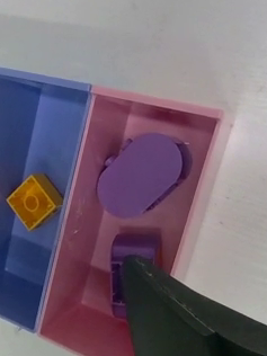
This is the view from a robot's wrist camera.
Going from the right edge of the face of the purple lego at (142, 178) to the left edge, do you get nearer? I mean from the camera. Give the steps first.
Normal (right, down, forward): (-0.28, 0.05, -0.96)
Result: no
